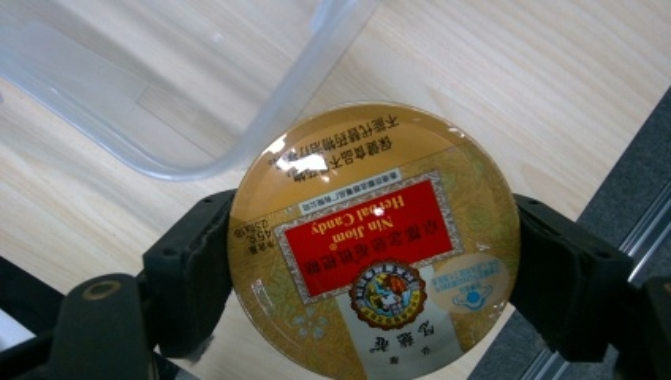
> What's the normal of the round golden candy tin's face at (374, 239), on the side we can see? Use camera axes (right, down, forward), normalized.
[-0.01, 0.16, -0.99]
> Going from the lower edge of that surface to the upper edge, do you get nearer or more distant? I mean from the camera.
nearer
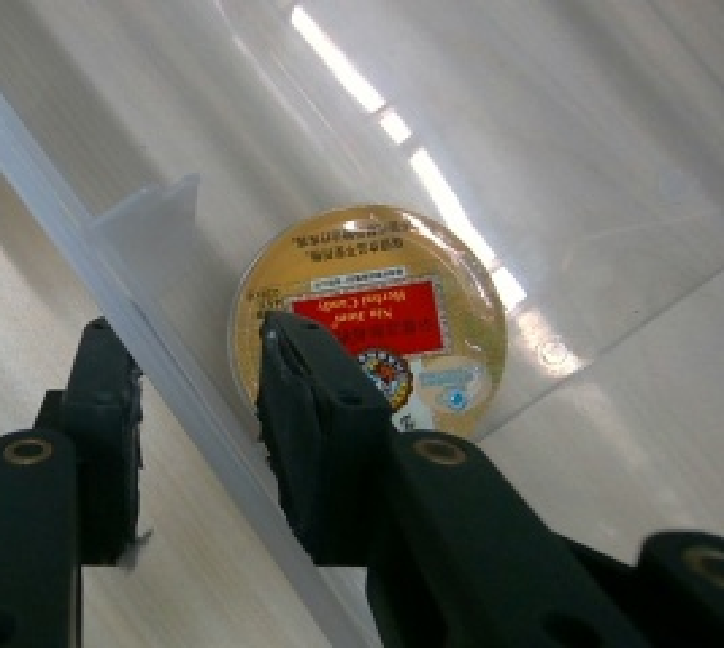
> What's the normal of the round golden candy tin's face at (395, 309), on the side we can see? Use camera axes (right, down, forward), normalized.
[0.28, -0.07, -0.96]
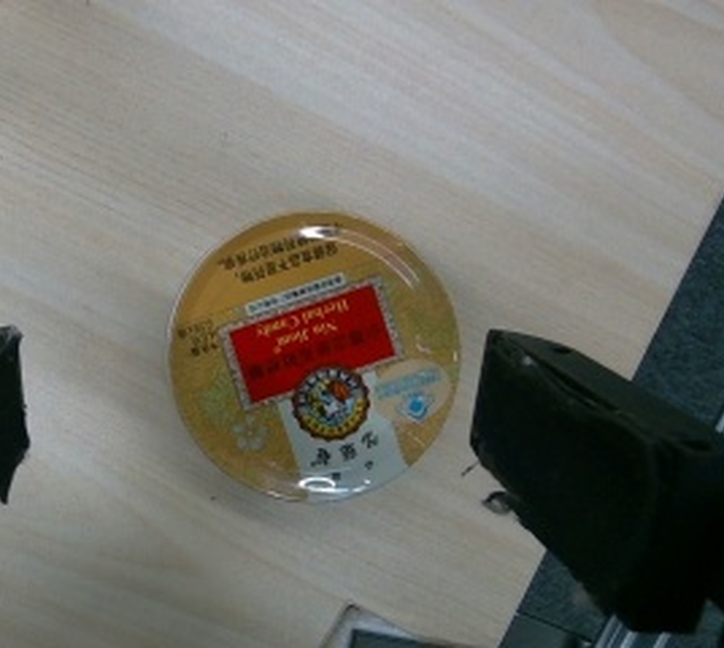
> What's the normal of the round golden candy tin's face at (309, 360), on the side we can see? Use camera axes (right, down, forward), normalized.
[0.29, 0.00, -0.96]
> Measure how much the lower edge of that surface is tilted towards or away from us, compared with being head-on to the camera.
away from us by 4 degrees
